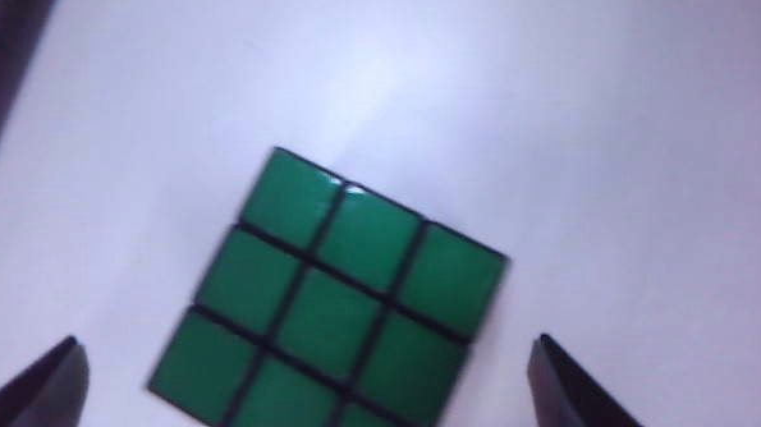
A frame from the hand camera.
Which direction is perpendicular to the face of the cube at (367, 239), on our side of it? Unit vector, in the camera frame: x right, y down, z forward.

(-0.07, -0.08, -0.99)

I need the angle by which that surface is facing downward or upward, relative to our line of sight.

Up by 2 degrees

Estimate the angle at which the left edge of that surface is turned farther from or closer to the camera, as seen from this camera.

Farther by 5 degrees

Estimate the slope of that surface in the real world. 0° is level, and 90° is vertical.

1 degree

